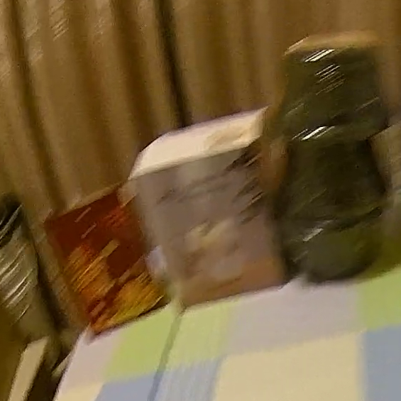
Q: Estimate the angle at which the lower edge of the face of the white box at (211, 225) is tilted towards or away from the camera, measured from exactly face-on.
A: away by 25°
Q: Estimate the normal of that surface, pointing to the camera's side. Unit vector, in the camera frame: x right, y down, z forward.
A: [-0.13, 0.38, -0.91]
